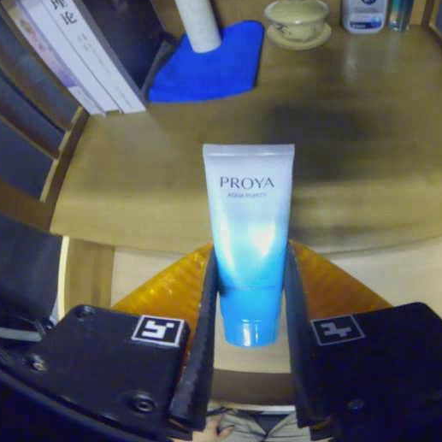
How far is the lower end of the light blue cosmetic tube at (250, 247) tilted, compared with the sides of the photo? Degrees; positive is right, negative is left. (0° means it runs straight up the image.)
-1
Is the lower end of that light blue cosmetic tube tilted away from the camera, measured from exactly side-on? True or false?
True
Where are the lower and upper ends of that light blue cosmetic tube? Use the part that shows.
(248, 346) and (252, 144)
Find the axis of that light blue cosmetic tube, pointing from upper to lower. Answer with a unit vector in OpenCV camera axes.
x=0.01, y=0.93, z=0.38
